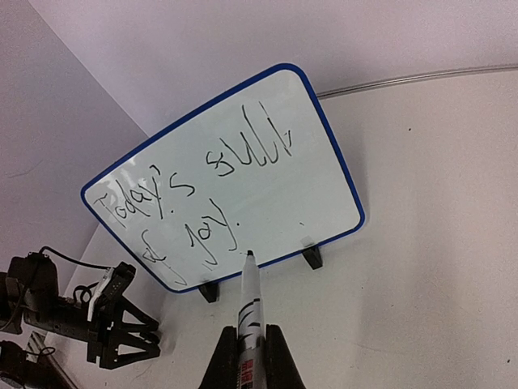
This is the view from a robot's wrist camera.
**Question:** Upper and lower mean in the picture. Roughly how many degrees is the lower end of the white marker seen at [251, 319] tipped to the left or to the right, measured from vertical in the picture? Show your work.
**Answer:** Ends: lower [251, 388]; upper [251, 250]
Result: 0°

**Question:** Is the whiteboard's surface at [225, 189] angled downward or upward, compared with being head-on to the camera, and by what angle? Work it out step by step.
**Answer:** Normal (right, down, forward): x=-0.01, y=0.55, z=-0.84
Result: down by 32°

